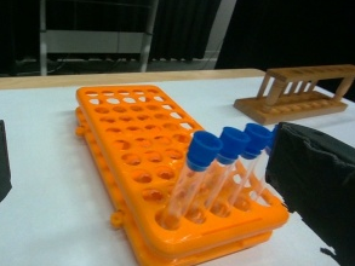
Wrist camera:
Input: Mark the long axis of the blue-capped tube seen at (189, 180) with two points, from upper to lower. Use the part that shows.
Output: (210, 133) and (167, 229)
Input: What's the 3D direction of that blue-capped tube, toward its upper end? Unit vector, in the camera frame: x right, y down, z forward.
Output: (0.25, -0.74, -0.63)
